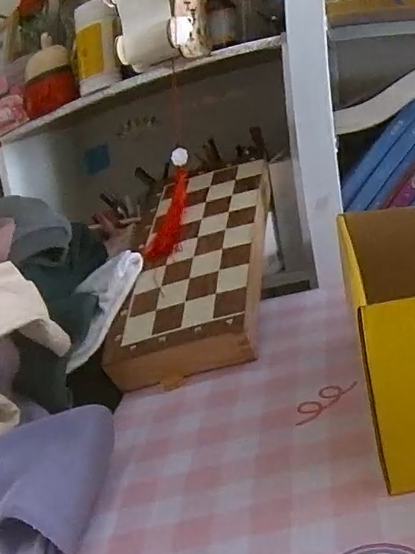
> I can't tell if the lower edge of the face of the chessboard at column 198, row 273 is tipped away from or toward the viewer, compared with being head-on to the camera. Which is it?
toward the viewer
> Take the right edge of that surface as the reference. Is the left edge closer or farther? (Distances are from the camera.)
farther
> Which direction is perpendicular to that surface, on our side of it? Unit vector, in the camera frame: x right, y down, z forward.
[-0.33, -0.70, -0.63]
